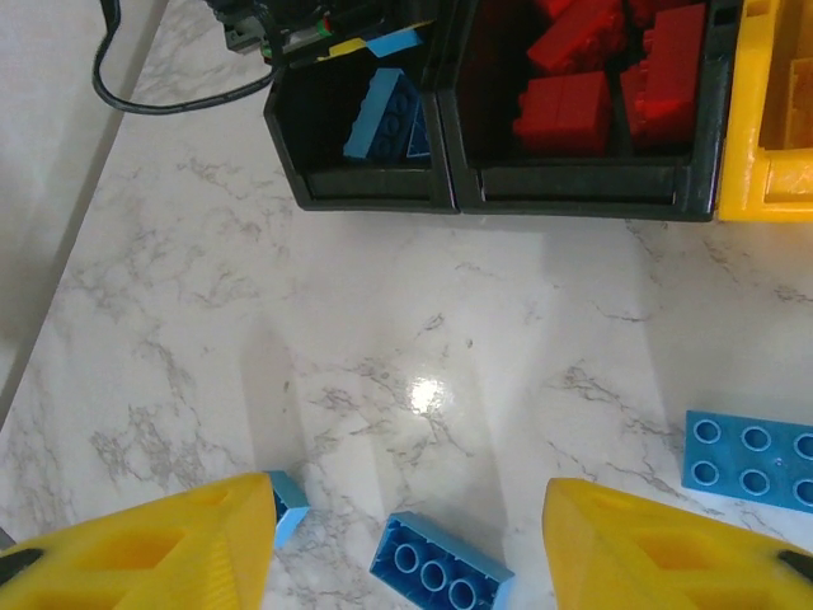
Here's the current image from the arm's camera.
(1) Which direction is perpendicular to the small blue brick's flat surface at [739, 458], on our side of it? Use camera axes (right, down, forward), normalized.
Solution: (-0.46, -0.26, -0.85)
